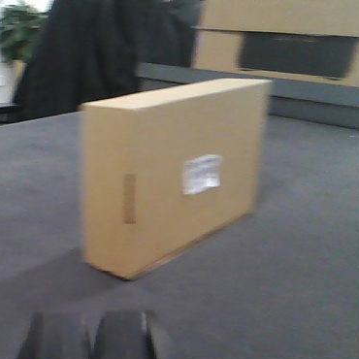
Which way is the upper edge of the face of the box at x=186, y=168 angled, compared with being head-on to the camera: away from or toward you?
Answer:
toward
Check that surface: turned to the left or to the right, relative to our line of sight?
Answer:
right
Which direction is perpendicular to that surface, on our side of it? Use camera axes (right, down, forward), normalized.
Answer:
x=0.83, y=0.22, z=-0.51
